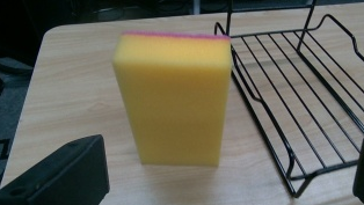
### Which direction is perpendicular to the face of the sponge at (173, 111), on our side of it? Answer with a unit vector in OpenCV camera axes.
(-0.07, 0.69, -0.72)

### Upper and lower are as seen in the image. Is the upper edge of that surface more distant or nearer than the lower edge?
nearer

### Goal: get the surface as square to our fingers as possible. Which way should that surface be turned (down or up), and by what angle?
turn it 32 degrees up

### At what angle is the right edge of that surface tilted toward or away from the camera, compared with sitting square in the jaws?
0 degrees

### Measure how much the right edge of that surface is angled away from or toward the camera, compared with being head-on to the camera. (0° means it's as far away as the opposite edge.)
8 degrees toward

